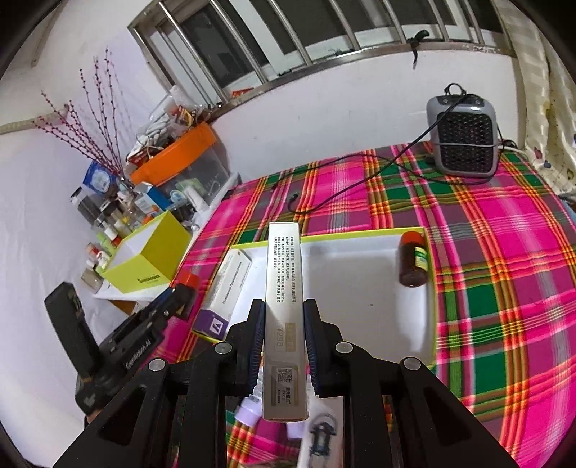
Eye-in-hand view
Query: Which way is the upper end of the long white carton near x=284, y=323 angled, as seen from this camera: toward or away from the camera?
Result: Away from the camera
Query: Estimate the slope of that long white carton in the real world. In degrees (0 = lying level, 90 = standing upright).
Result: 8 deg
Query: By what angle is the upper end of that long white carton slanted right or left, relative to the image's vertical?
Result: 0 deg
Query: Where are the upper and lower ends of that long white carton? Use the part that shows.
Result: x=283, y=222 and x=285, y=421
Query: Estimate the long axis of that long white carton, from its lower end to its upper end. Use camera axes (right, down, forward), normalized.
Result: x=-0.01, y=-0.76, z=0.65
